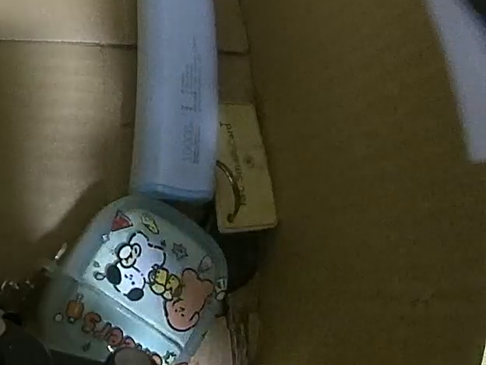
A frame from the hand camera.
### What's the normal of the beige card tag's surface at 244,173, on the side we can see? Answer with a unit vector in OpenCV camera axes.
(0.66, -0.29, -0.69)

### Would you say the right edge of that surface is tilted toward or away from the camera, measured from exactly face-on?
Away.

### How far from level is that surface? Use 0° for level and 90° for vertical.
15°.

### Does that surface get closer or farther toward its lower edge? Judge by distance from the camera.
Closer.

